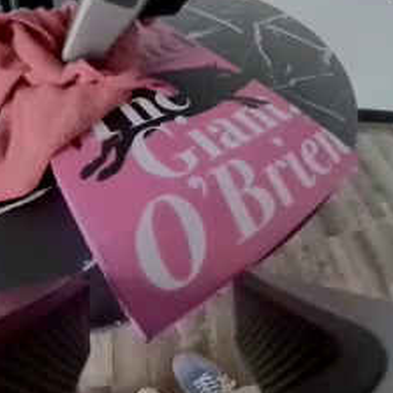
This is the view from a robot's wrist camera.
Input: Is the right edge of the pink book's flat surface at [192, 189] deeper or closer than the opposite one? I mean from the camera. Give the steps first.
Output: Normal (right, down, forward): x=0.15, y=-0.52, z=-0.84
Result: Deeper.
